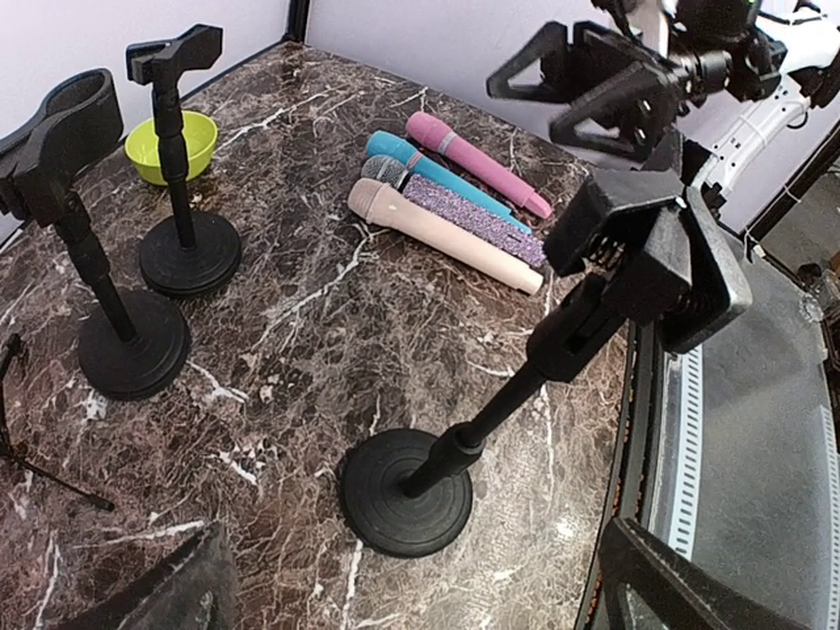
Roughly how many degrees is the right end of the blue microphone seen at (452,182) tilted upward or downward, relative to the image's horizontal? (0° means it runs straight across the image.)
31° downward
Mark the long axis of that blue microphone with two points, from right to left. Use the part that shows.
(531,231) and (371,135)
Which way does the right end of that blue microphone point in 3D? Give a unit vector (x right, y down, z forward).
(0.85, 0.53, -0.01)
